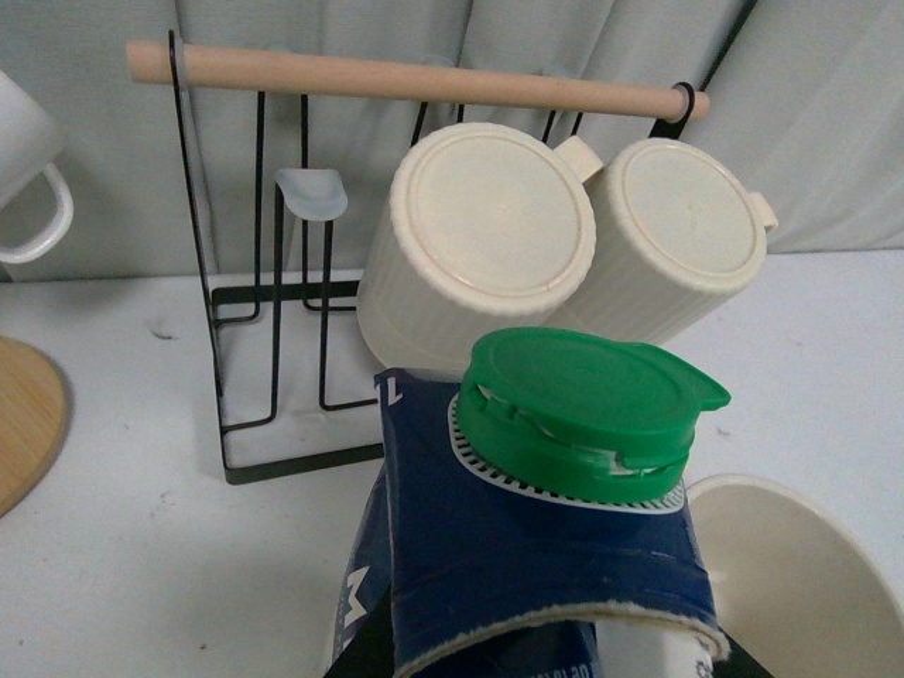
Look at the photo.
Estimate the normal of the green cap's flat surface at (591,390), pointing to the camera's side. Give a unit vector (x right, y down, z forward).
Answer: (0.12, -0.89, -0.43)
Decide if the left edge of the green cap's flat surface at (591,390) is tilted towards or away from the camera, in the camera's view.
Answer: towards
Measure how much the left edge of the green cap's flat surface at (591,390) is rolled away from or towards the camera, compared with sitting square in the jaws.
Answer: towards by 5°
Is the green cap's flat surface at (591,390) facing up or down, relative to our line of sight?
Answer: up
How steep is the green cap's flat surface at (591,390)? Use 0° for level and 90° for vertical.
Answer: 21°
